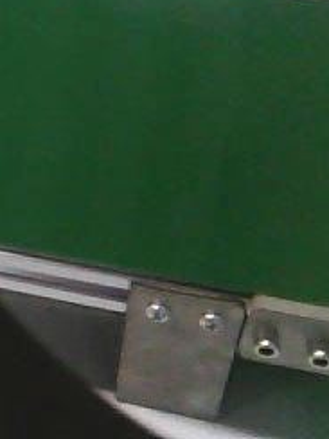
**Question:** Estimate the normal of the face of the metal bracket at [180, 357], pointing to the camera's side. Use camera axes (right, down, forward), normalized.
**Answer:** [-0.05, 0.77, -0.64]

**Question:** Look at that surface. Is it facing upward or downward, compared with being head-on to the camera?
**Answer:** Down.

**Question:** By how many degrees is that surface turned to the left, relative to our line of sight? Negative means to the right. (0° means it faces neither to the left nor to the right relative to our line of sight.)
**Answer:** 7

